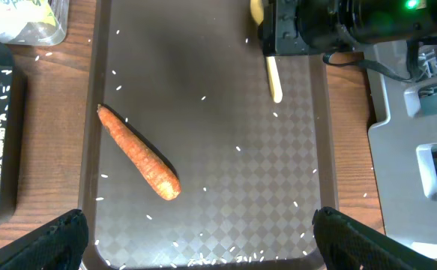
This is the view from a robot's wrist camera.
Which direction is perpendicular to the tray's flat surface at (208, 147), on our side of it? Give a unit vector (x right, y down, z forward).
[0.27, -0.17, -0.95]
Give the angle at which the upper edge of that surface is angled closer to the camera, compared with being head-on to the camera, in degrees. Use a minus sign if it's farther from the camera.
-7
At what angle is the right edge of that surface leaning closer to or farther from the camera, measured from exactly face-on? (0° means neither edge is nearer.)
farther by 13°
